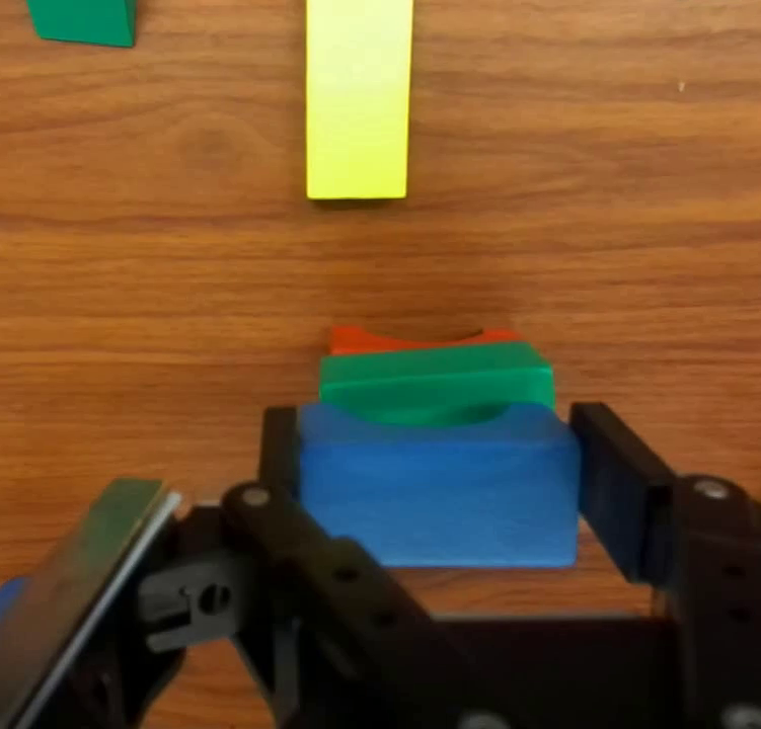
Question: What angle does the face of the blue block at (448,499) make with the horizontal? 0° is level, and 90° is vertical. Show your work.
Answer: Normal (right, down, forward): (0.05, 0.13, -0.99)
Up: (0.04, 0.29, -0.96)
Result: 10 degrees

